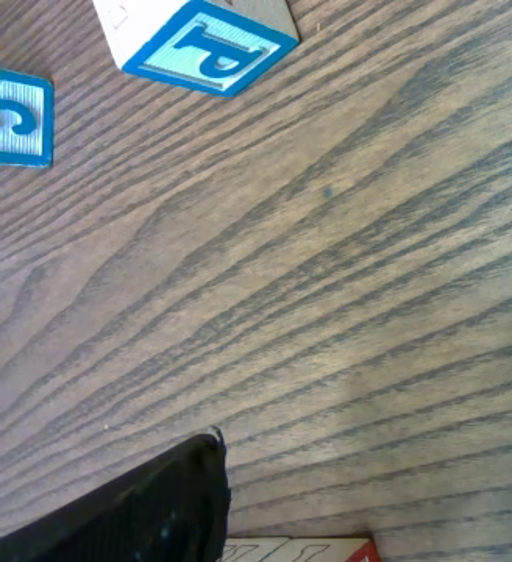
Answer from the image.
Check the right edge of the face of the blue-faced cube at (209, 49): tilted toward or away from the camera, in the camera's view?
Away.
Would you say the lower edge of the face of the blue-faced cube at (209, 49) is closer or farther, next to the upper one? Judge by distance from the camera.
Farther.
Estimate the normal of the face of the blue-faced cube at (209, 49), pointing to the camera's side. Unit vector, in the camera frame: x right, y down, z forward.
[0.31, 0.93, -0.20]
